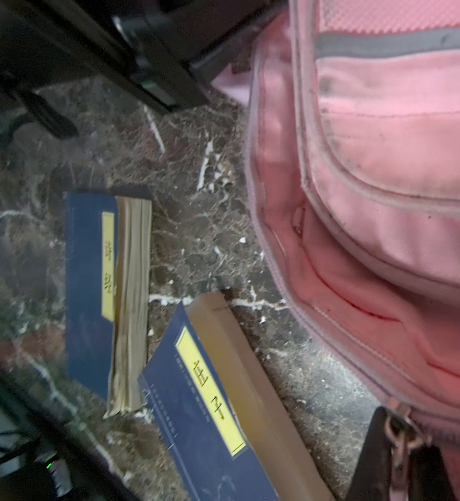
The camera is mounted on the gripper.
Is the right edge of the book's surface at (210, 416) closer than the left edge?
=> Yes.
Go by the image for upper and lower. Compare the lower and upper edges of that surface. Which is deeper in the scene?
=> Lower.
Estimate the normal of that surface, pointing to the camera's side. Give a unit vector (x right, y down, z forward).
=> x=-0.85, y=0.13, z=-0.51
